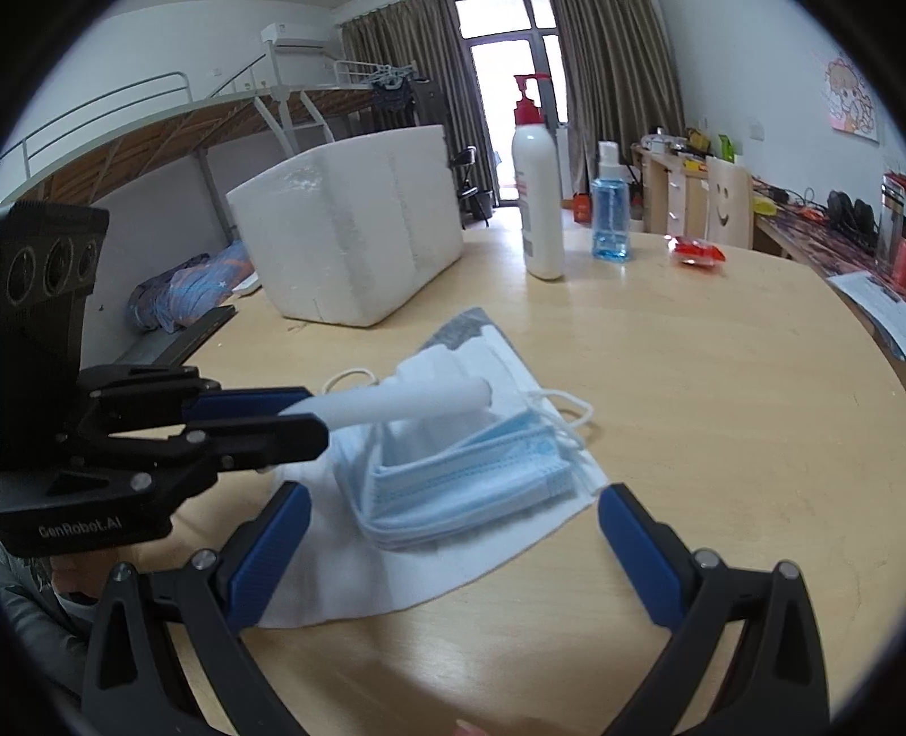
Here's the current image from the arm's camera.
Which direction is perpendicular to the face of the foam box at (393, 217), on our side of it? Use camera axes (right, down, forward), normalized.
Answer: x=0.86, y=0.18, z=-0.48
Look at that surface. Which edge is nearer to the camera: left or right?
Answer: left
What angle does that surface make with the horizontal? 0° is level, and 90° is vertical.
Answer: 90°
